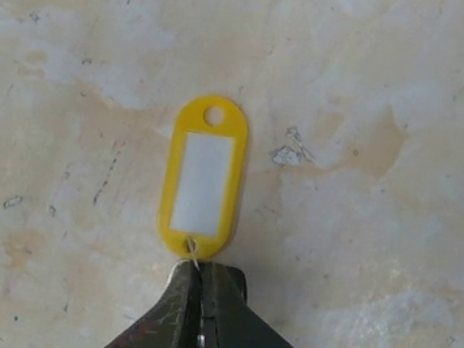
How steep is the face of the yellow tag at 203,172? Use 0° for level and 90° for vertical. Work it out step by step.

Normal (right, down, forward): x=-0.06, y=-0.06, z=-1.00
Up: x=-0.05, y=-0.05, z=-1.00
Result: 1°

